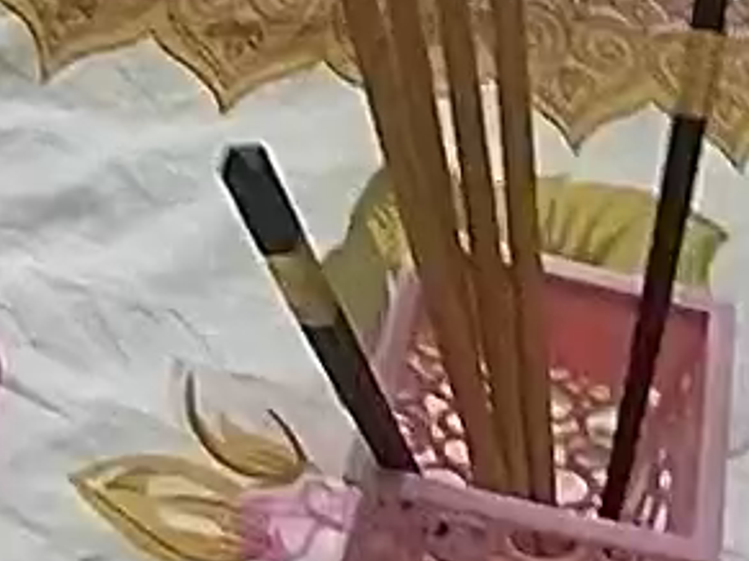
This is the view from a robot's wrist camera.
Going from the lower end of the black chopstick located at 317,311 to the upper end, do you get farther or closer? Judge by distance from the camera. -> closer
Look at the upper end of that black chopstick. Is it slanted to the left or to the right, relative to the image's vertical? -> to the left
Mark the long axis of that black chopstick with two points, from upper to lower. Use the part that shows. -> 232,145 and 403,475
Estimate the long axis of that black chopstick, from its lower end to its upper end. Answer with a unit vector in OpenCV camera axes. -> (-0.27, -0.60, -0.75)
